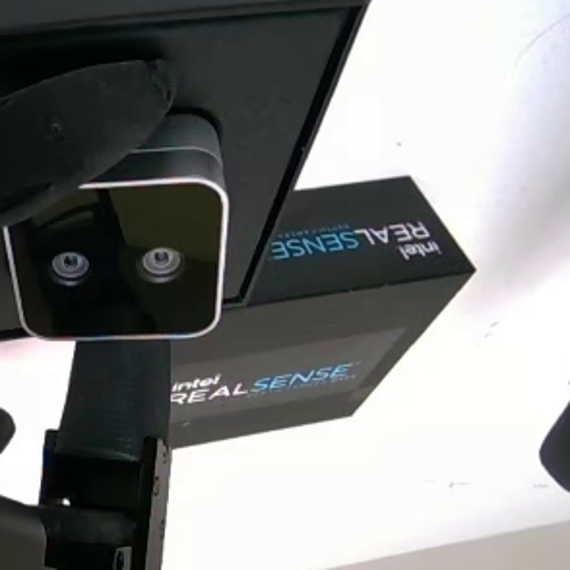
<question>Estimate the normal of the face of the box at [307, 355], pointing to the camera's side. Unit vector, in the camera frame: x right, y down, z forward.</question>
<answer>(0.38, 0.79, -0.48)</answer>
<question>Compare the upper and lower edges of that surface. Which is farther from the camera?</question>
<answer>lower</answer>
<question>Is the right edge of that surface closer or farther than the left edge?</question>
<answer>farther</answer>
